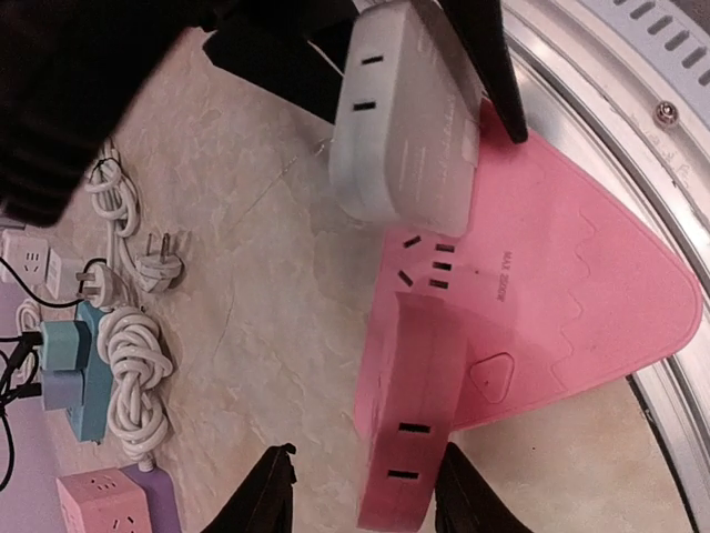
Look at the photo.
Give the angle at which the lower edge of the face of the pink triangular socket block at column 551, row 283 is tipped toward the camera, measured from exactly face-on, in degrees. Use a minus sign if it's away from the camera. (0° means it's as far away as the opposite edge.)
3

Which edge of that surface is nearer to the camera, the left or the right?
the right edge

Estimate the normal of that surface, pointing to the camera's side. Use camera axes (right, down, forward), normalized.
[-0.65, -0.08, -0.75]

